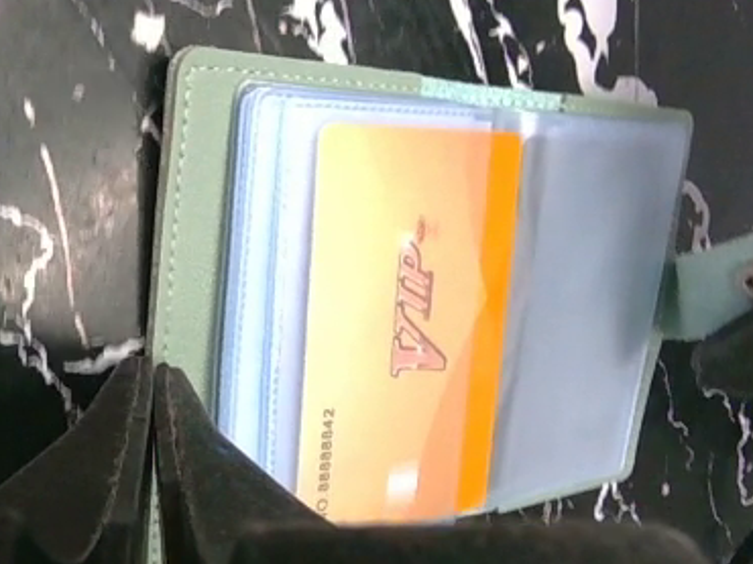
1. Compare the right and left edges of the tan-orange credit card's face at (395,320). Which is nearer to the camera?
left
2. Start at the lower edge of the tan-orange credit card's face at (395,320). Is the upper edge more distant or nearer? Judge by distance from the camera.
nearer
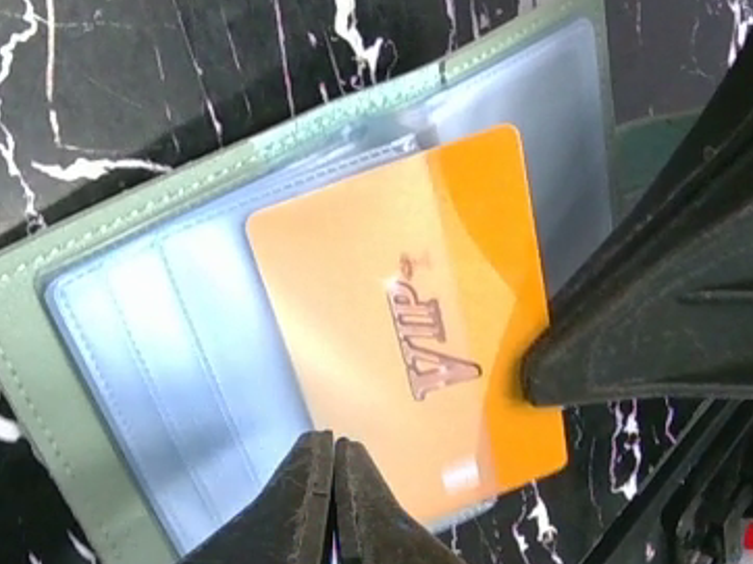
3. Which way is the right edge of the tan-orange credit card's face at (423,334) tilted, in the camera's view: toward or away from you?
away
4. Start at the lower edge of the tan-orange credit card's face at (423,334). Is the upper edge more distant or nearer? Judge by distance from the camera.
nearer
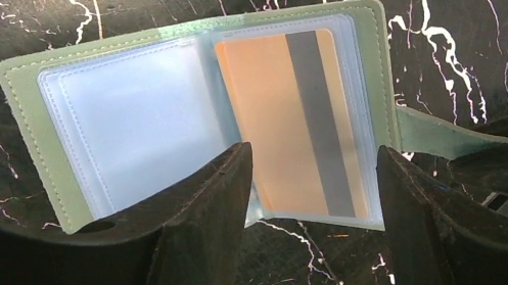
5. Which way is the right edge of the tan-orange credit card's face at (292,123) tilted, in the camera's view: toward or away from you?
toward
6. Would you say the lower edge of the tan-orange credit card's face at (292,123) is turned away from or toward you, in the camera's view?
away
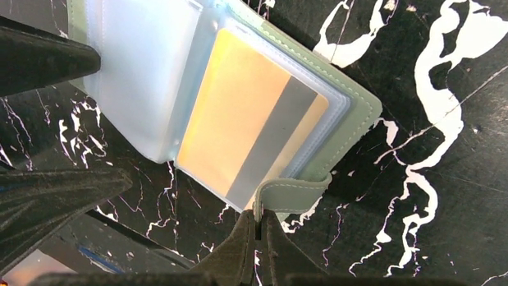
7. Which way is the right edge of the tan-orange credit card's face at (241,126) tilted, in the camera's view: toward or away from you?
toward
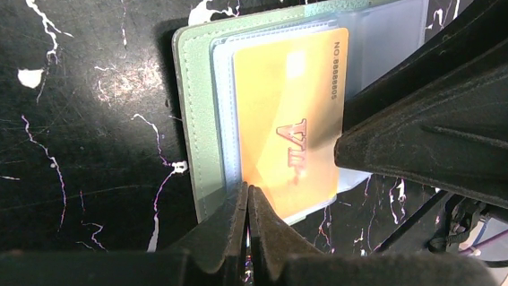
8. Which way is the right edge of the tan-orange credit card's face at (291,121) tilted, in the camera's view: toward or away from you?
away
